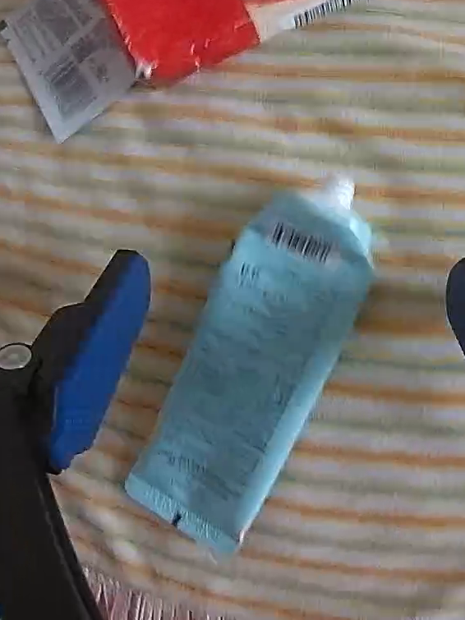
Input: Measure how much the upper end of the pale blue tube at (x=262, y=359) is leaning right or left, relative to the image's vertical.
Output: 25 deg right
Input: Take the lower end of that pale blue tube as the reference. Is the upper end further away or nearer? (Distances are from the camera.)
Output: nearer
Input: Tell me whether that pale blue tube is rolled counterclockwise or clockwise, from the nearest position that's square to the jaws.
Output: clockwise
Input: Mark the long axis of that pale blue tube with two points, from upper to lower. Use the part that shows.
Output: (x=342, y=178) and (x=175, y=533)
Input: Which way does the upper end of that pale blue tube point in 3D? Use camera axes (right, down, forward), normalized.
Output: (0.40, -0.89, -0.20)
